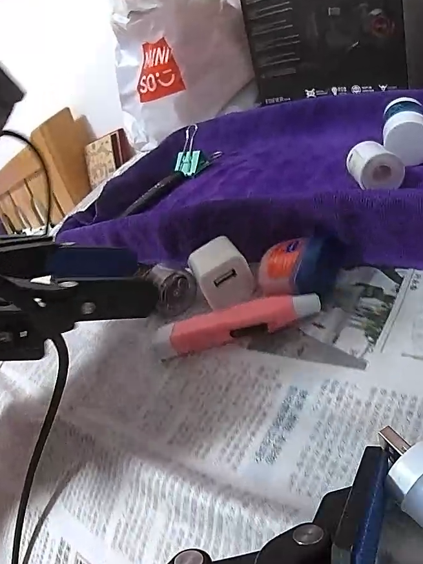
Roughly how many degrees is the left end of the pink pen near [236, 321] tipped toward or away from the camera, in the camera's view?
away by 20 deg

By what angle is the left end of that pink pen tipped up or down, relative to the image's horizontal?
down by 16 deg

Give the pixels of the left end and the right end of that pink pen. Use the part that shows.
[154, 347] and [319, 298]

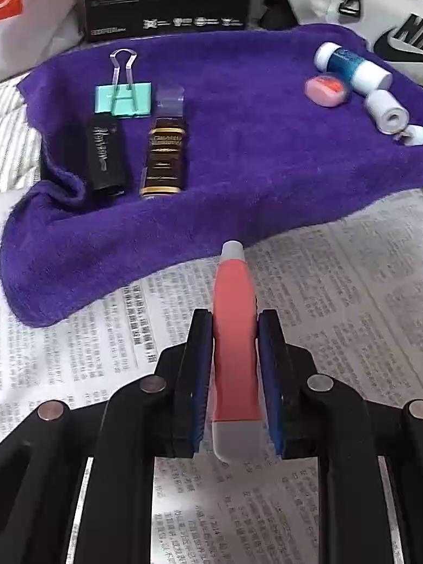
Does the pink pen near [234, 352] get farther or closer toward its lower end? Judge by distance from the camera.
closer

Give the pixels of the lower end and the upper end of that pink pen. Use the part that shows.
[236, 462] and [232, 240]

